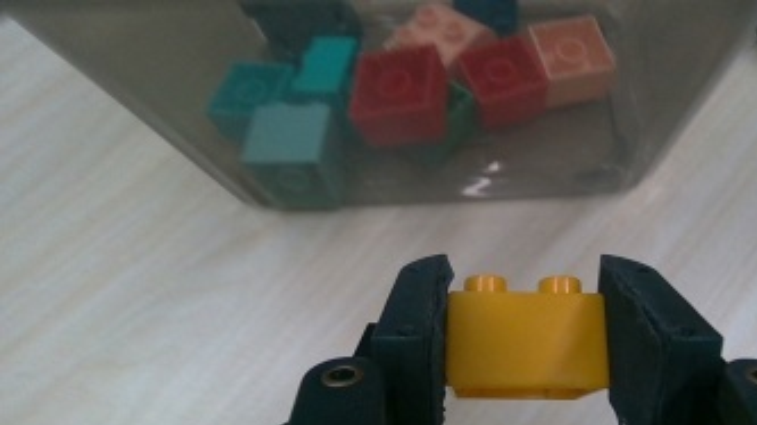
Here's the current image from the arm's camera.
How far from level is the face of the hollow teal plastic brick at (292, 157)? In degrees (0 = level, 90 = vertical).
86 degrees.

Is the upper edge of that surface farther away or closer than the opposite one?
Closer.

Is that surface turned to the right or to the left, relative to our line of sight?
To the left.

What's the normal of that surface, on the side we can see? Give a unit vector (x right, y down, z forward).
(-0.08, 0.90, -0.42)

